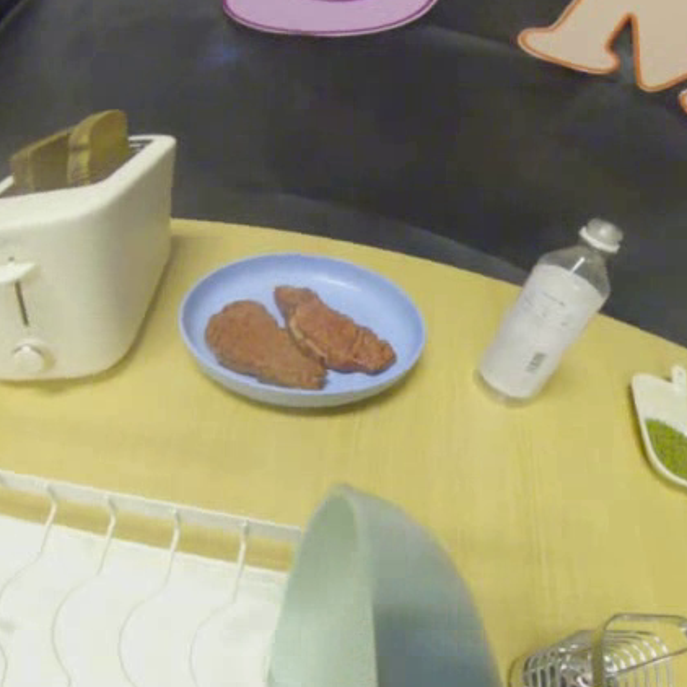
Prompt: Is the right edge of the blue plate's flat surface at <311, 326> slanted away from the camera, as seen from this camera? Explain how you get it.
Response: Normal (right, down, forward): x=0.19, y=-0.76, z=-0.62
Result: Yes.

